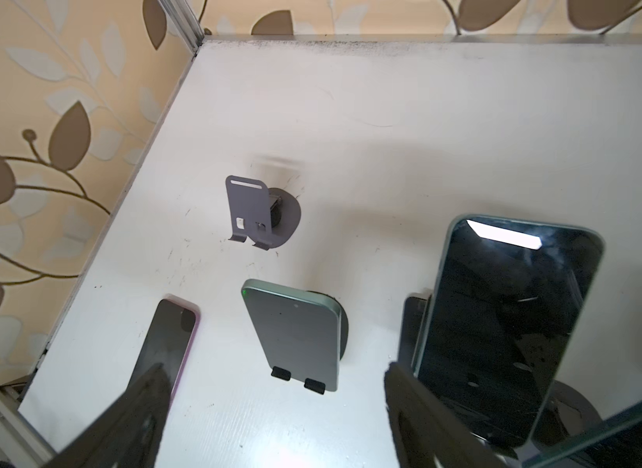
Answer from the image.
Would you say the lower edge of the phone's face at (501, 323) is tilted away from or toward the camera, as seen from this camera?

Away

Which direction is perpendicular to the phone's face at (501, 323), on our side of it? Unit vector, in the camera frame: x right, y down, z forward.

x=-0.25, y=0.28, z=-0.93

